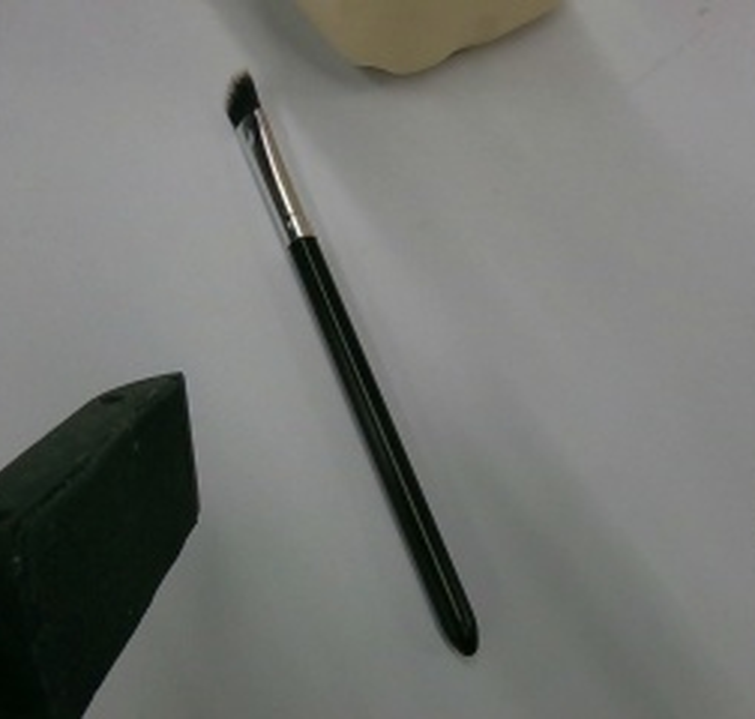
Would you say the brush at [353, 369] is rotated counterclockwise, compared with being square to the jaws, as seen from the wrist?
yes
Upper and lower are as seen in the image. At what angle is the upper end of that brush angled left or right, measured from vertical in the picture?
23° left
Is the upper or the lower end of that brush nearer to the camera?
lower
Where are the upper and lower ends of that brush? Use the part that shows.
[230, 78] and [473, 653]
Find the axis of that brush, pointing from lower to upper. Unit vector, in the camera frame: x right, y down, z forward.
[-0.38, -0.87, 0.31]
